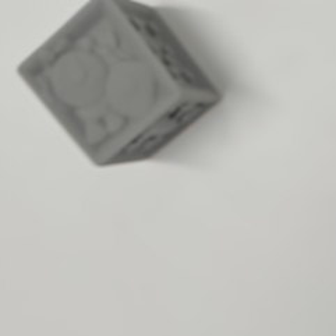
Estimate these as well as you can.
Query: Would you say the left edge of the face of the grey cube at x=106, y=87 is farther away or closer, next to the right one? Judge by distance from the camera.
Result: Farther away
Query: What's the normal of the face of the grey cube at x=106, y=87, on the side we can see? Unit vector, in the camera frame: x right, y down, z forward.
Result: (-0.38, 0.07, -0.92)
